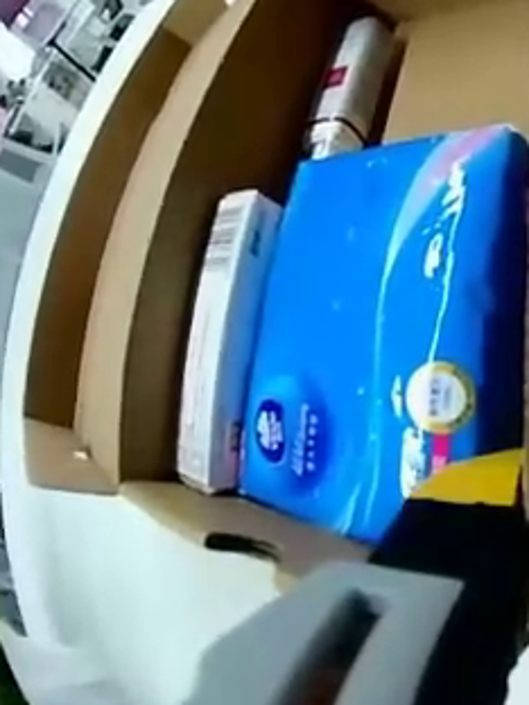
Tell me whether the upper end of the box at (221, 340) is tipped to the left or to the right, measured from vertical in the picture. right
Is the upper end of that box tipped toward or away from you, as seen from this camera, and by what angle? away by 5 deg
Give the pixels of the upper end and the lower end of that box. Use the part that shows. (259, 192) and (203, 492)
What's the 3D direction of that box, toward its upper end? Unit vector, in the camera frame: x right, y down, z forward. (0.20, -0.98, 0.07)
